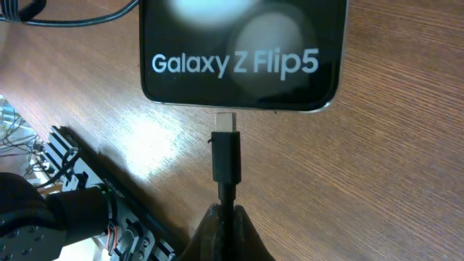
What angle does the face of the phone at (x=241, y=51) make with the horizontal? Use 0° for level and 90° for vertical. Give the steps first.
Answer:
Normal (right, down, forward): [-0.29, 0.12, -0.95]
Up: [-0.47, -0.05, -0.88]
Result: 15 degrees.
